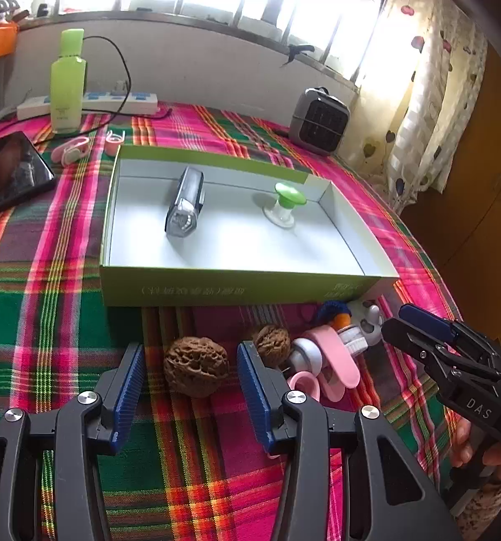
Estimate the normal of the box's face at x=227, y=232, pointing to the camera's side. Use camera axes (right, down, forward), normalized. [0.38, -0.61, -0.69]
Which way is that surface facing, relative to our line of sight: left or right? right
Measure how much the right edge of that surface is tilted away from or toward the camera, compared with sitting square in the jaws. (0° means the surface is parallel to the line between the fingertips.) 11 deg away from the camera
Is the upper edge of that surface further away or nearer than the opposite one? further away
